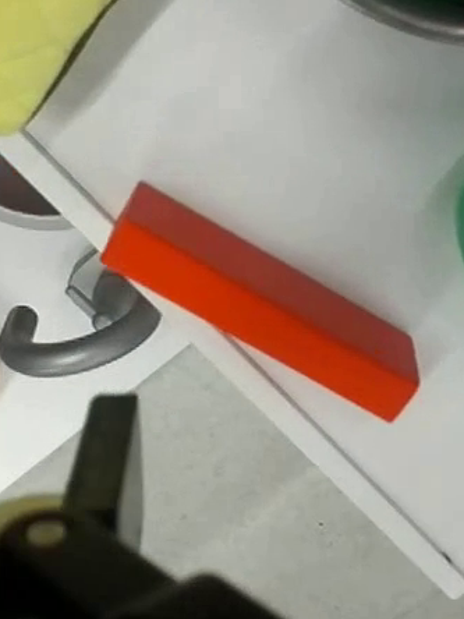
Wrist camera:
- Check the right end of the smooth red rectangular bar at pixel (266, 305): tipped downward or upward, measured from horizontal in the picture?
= Down.
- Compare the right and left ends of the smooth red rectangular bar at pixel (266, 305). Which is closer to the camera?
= Left.
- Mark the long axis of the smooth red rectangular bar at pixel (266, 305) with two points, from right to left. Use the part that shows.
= (417, 389) and (116, 221)
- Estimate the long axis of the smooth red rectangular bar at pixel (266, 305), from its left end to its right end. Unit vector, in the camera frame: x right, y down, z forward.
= (0.87, 0.48, 0.13)
